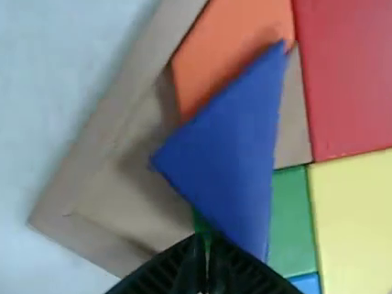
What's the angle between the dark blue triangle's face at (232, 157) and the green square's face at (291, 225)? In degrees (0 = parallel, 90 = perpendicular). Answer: 1 degree
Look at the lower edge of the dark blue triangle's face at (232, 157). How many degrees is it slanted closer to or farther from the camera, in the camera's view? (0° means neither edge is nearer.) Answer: farther from the camera by 5 degrees
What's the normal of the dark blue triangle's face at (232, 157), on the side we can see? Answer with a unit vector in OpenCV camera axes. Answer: (-0.06, 0.07, -1.00)
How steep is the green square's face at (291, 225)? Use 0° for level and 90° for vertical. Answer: 2 degrees
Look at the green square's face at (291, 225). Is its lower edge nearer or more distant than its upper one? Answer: more distant
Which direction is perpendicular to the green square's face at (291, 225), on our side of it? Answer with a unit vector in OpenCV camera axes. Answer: (-0.05, 0.07, -1.00)
